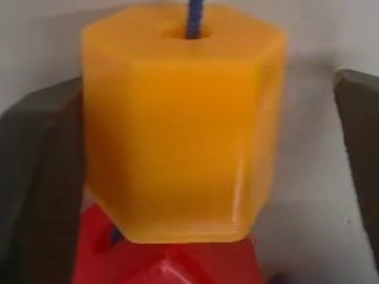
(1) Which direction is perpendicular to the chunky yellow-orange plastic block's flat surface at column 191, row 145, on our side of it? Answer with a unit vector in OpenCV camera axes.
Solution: [0.08, 0.44, -0.89]
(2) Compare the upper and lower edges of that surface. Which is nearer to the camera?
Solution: the upper edge
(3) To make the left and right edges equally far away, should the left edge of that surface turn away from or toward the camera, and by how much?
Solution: turn it 5° away from the camera
